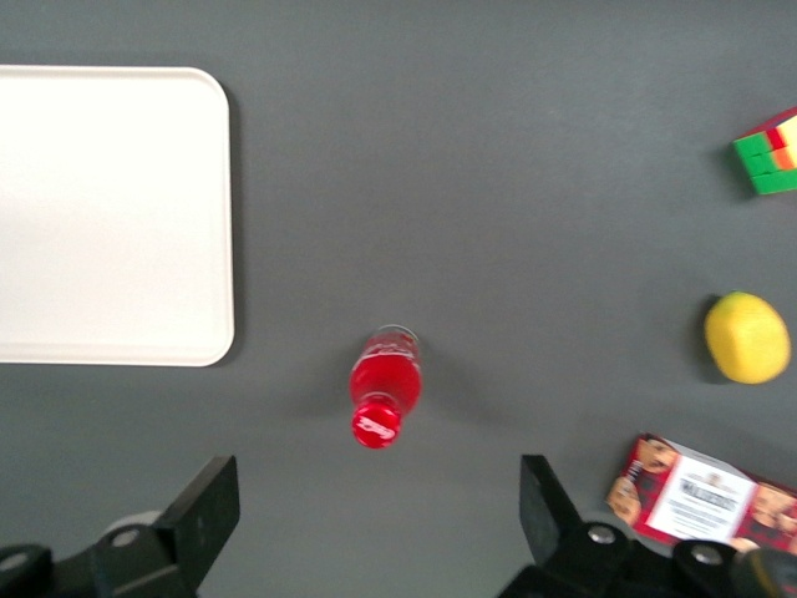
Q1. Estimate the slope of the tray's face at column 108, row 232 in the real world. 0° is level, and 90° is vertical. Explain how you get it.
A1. Normal (right, down, forward): [-0.01, 0.14, -0.99]
Up: [-0.01, 0.13, -0.99]
Result: 0°

